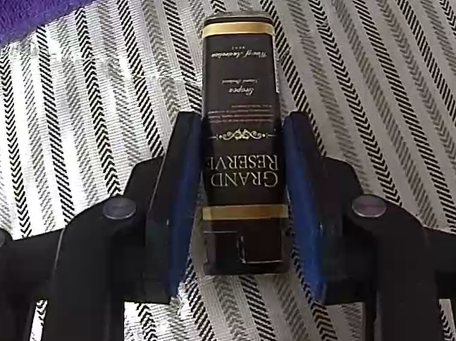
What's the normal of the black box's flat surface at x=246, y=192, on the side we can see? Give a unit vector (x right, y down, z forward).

(0.04, -0.01, -1.00)

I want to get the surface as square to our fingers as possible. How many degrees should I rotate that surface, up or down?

turn it 36 degrees down

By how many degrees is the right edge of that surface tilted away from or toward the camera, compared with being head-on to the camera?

5 degrees away

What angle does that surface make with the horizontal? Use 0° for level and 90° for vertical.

10 degrees

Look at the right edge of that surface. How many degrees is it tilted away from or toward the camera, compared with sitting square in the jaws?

3 degrees away

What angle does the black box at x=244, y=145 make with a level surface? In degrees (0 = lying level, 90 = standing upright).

6 degrees

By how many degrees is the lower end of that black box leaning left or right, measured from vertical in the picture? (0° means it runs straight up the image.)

2 degrees right

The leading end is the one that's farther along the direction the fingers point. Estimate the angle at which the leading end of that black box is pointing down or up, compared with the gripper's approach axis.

50 degrees up

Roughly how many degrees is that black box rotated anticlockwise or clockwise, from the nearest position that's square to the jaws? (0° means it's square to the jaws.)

3 degrees anticlockwise

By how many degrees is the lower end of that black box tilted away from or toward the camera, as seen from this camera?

8 degrees toward

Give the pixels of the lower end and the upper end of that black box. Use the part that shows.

x=249, y=273 and x=239, y=15

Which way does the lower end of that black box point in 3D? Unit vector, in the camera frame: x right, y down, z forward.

(0.03, 1.00, -0.06)

